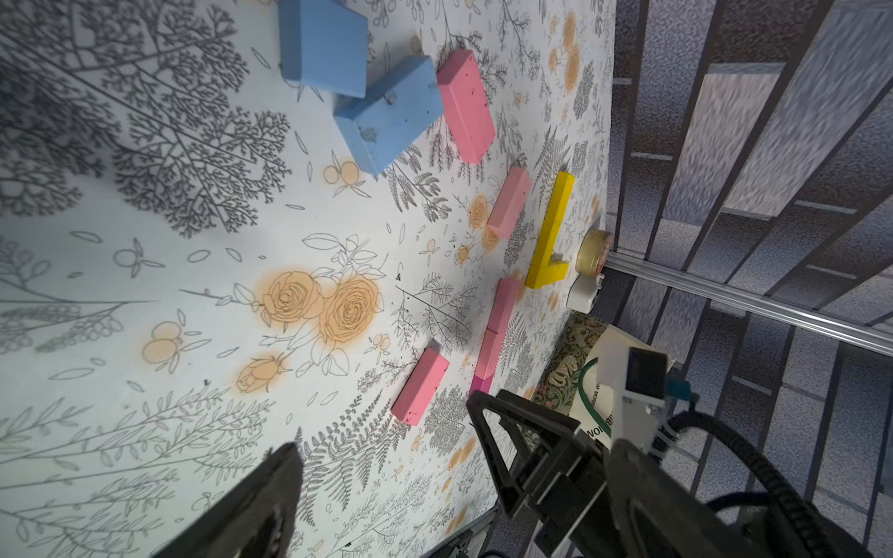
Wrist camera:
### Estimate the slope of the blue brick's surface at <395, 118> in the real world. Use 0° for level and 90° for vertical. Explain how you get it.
Normal (right, down, forward): (0.80, 0.31, -0.52)
Up: (0.78, 0.33, -0.53)
Result: 2°

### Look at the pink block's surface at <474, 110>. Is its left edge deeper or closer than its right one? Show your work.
Normal (right, down, forward): (0.77, 0.32, -0.55)
Result: Closer

